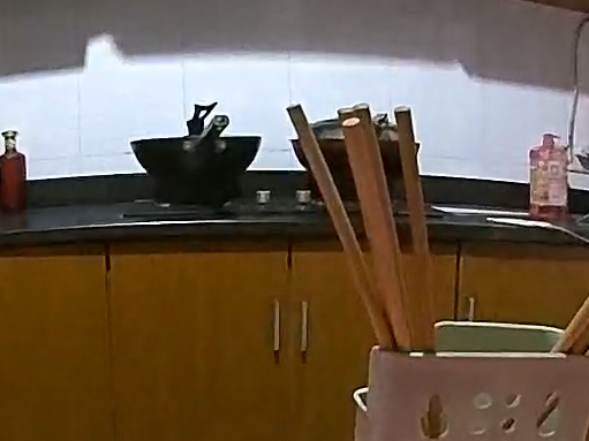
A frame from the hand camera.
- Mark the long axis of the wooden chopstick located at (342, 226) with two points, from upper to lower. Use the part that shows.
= (292, 105) and (387, 350)
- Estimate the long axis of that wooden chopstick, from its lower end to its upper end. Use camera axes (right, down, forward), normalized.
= x=-0.36, y=-0.91, z=-0.19
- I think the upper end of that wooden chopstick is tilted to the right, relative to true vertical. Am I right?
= no
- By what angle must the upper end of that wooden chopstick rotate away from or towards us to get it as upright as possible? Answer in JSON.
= {"turn": "away", "degrees": 11}
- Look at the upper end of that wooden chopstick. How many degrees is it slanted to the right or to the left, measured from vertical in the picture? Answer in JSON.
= {"direction": "left", "degrees": 21}
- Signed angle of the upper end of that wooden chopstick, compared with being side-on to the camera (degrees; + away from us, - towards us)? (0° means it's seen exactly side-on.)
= -13
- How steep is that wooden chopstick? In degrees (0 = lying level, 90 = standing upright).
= 66°
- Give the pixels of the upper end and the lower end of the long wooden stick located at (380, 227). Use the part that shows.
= (353, 107) and (402, 349)
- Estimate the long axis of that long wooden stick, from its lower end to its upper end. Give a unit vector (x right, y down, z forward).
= x=-0.23, y=-0.88, z=-0.42
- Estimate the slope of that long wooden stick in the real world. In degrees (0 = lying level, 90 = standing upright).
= 63°
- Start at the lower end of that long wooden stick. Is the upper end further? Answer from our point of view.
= no
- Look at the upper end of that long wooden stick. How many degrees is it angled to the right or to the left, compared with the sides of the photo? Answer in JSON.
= {"direction": "left", "degrees": 11}
